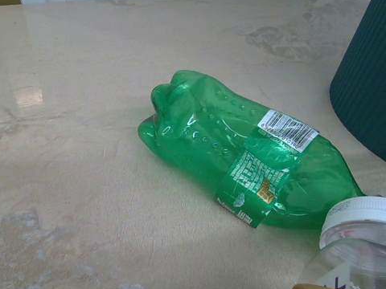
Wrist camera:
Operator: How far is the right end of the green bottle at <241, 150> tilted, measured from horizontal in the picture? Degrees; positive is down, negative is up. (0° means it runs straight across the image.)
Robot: 33
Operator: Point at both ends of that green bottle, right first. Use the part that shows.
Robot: <344, 216> and <151, 93>
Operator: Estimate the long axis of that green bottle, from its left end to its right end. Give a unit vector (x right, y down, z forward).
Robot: (0.81, 0.55, -0.20)
